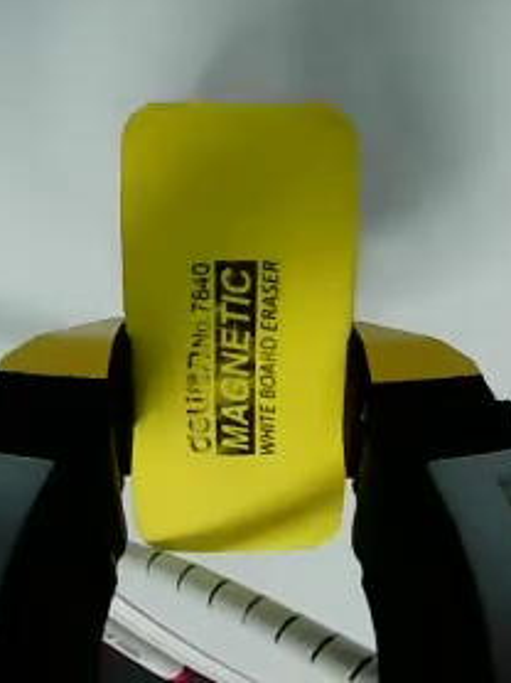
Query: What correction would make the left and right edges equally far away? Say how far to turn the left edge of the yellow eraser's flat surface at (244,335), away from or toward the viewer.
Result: turn it away from the viewer by 3°
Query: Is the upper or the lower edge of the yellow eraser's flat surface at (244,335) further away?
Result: lower
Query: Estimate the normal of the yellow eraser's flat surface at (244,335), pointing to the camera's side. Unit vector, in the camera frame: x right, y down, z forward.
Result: (0.07, 0.30, -0.95)
